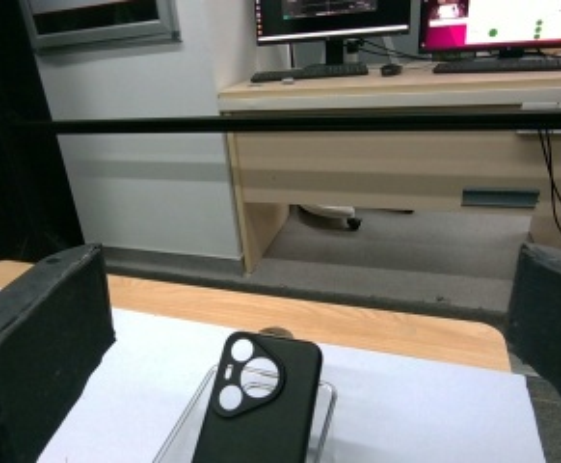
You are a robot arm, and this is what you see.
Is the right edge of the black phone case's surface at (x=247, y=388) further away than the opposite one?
nope
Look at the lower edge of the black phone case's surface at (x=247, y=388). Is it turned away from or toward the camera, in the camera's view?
toward
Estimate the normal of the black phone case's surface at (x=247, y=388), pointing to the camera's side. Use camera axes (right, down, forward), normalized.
x=-0.21, y=-0.55, z=-0.81
